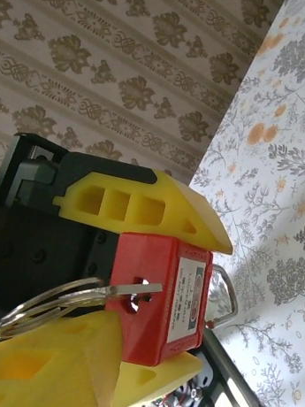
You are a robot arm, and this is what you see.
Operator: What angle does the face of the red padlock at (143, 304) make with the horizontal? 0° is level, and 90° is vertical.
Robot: 43°
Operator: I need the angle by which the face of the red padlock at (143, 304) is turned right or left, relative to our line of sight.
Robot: 25° left
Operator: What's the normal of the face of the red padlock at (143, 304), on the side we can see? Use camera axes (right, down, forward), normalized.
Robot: (-0.39, -0.26, -0.88)
